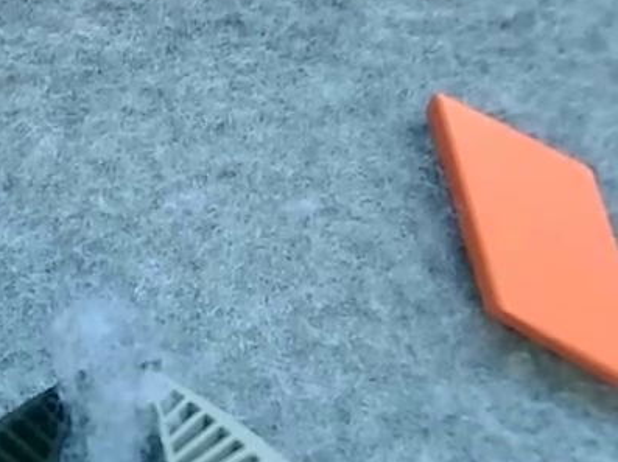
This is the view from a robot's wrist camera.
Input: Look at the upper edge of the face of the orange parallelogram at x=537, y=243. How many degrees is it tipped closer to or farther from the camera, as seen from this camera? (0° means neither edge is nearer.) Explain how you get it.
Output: Normal (right, down, forward): x=0.09, y=-0.24, z=-0.97
Result: 13 degrees farther
